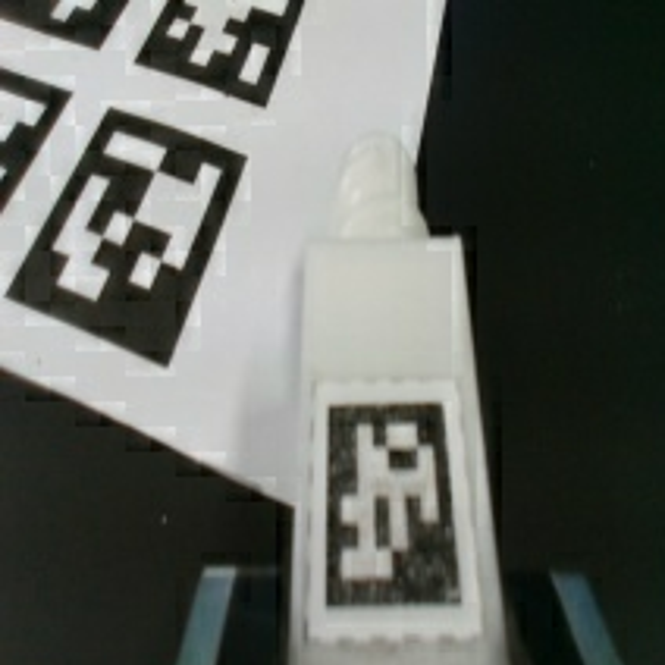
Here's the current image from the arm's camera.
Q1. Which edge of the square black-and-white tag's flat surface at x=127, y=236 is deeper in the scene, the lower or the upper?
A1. The upper edge.

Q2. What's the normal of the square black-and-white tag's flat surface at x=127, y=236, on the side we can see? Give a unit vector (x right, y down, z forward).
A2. x=-0.03, y=-0.64, z=-0.77

